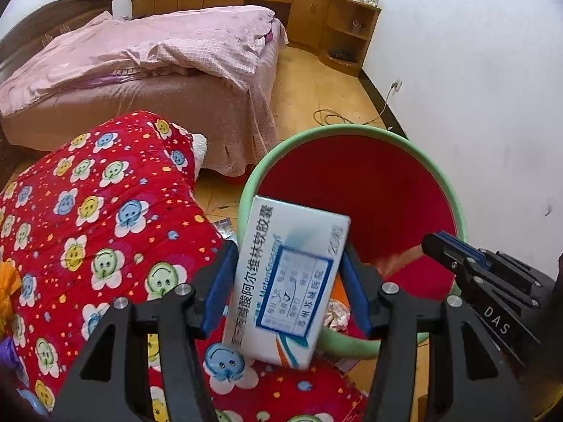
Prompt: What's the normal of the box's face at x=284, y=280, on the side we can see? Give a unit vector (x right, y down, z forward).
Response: x=-0.12, y=-0.29, z=-0.95

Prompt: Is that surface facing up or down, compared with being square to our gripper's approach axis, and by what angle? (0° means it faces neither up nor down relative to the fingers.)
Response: 38° up

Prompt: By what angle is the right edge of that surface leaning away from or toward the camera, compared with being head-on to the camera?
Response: 6° toward

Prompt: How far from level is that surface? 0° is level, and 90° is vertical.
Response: 22°

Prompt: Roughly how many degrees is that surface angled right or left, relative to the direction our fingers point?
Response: 7° left

